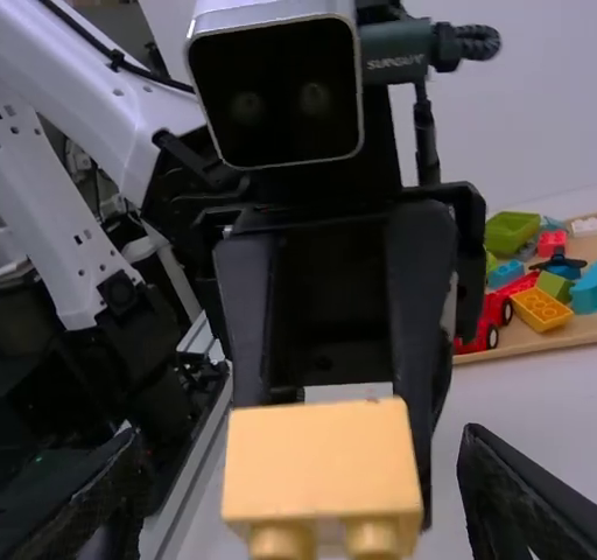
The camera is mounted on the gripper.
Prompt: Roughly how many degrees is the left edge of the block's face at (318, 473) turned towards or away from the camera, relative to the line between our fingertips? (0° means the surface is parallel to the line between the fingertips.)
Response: away from the camera by 8 degrees

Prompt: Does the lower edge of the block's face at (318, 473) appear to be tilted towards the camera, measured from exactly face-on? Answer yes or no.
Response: yes

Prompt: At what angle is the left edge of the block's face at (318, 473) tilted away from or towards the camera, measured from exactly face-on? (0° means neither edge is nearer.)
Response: away from the camera by 8 degrees

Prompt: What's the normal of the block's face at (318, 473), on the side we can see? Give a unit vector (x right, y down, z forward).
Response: [-0.16, -0.62, -0.77]

